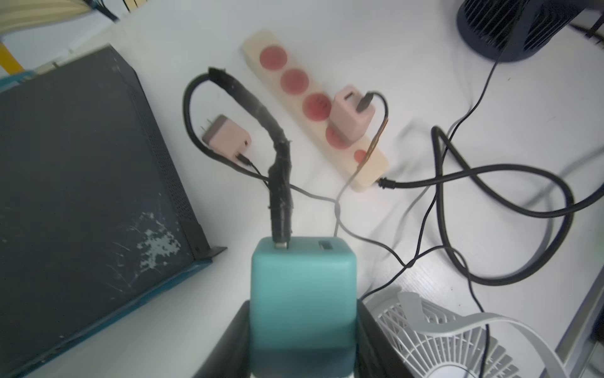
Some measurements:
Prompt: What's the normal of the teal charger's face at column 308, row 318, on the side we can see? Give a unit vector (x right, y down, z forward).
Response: [0.03, 0.03, -1.00]

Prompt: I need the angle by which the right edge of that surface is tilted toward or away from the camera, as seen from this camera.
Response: 4° away

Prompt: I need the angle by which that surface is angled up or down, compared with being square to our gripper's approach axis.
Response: 26° up

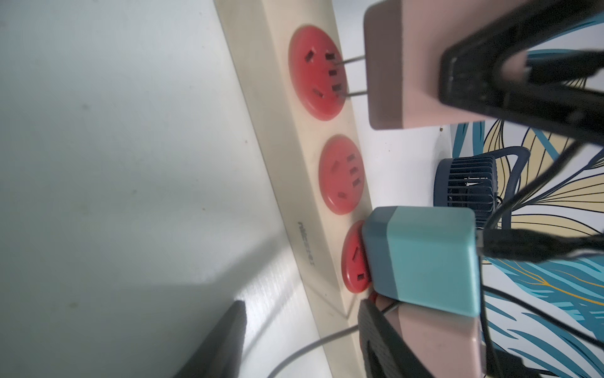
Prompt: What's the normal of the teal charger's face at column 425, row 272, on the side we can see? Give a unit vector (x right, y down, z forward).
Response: [-0.56, 0.38, -0.74]

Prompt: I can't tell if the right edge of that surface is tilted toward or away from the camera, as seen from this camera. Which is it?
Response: toward

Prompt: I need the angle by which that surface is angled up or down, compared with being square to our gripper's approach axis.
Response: 0°

